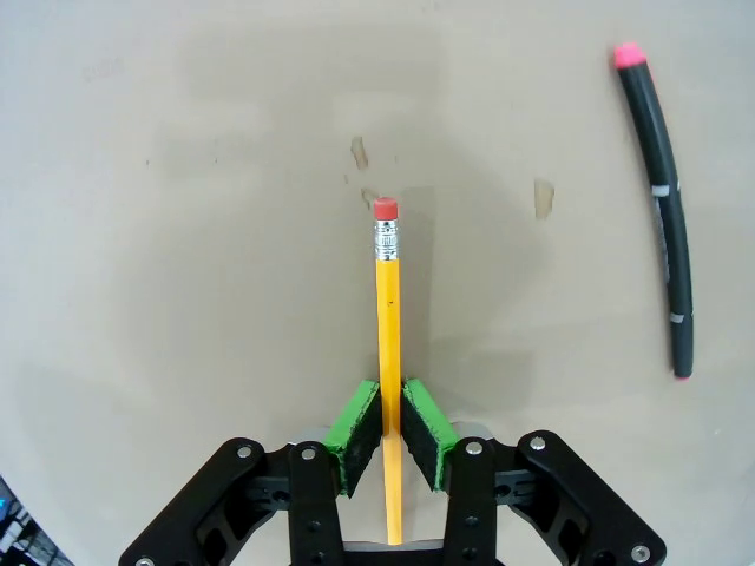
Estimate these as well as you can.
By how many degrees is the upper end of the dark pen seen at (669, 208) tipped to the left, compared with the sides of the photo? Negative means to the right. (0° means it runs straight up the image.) 10
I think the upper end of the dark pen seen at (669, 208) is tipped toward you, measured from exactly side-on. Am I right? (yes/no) yes
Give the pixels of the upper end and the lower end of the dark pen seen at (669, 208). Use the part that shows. (624, 44) and (683, 378)
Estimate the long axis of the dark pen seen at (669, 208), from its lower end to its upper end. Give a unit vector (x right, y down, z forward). x=-0.40, y=-0.86, z=-0.33
